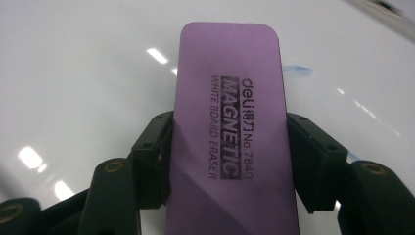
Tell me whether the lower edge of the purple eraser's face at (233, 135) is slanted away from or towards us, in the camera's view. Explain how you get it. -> Normal (right, down, forward): (0.00, -0.27, -0.96)
Result: Towards us.
